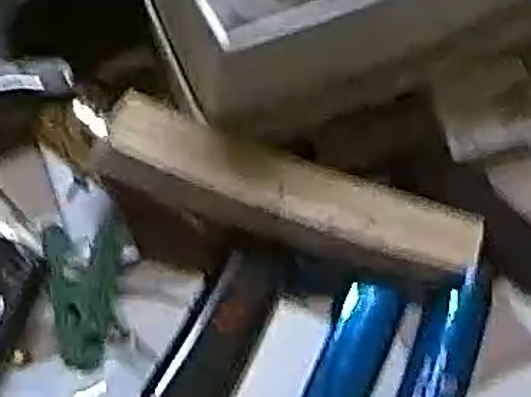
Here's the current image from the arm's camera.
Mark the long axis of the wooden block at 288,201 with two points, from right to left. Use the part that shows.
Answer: 479,255 and 103,130
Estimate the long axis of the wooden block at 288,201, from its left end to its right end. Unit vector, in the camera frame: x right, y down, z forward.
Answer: (0.89, 0.35, 0.28)
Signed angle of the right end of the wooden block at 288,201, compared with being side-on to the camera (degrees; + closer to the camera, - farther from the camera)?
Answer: -18
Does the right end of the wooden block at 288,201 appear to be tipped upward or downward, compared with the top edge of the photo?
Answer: Down.
